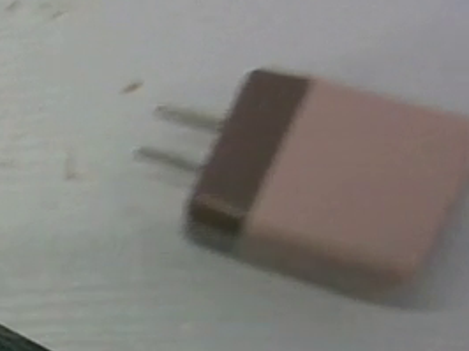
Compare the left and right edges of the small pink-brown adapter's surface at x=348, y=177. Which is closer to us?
the left edge

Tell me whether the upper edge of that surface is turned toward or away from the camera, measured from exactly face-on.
away from the camera

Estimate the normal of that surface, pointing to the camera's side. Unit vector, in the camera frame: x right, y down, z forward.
x=0.09, y=-0.33, z=-0.94

